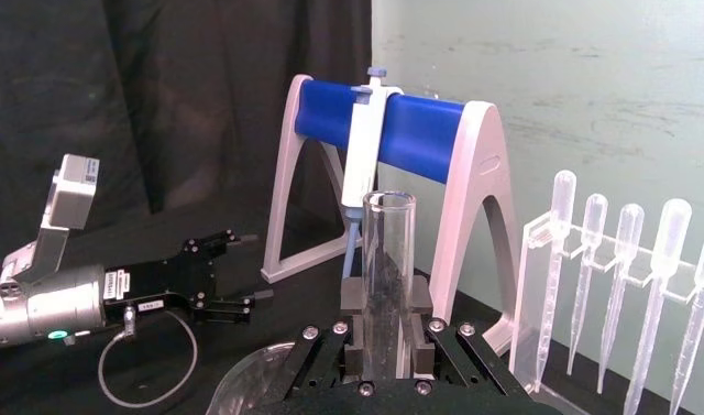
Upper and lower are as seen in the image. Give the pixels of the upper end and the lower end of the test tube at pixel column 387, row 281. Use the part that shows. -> column 387, row 192 and column 385, row 380
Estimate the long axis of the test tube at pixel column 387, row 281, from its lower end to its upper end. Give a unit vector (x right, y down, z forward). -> x=-0.01, y=-0.96, z=-0.29
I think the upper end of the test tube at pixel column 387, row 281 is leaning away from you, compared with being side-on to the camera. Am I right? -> No
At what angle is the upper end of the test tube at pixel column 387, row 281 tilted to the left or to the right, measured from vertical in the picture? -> To the right by 1 deg
